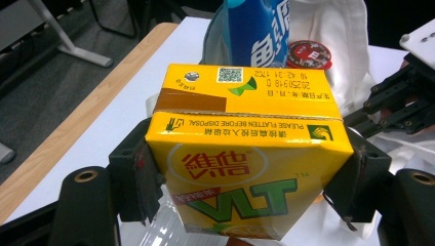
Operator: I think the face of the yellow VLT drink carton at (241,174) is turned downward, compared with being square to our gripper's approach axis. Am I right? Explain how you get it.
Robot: Normal (right, down, forward): [-0.05, 0.72, -0.69]
Fingers: [0.00, -0.30, 0.95]
Result: Yes.
